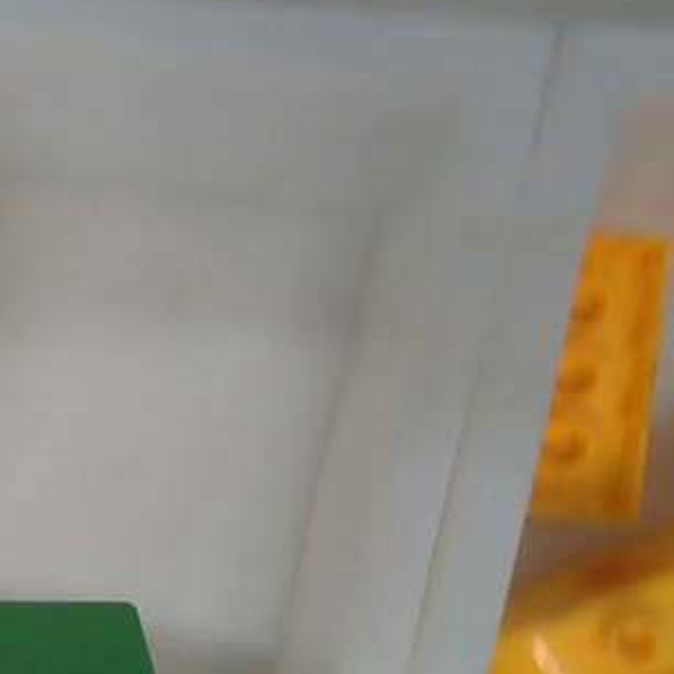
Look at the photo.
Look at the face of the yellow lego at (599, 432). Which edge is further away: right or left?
the right edge
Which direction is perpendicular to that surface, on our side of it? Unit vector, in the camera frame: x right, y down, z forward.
[0.24, 0.02, -0.97]
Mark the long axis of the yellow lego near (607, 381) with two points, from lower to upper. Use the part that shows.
(587, 525) and (629, 231)
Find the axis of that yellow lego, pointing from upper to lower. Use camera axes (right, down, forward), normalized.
[-0.06, 1.00, -0.02]
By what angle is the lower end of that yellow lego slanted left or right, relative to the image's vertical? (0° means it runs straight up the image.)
left by 8°
